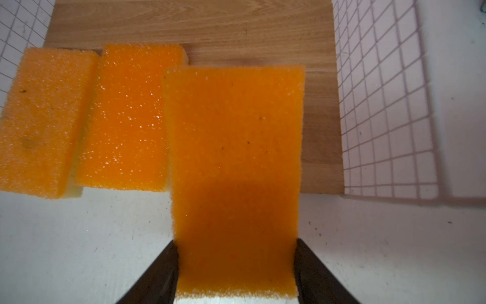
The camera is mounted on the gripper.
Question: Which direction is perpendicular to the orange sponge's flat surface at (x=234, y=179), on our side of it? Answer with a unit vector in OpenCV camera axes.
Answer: x=0.03, y=0.11, z=-0.99

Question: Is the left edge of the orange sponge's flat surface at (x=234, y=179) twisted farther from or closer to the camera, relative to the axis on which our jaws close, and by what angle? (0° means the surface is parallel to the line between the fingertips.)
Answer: farther by 2°

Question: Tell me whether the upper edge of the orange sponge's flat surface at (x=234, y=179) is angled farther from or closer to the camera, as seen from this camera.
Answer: closer

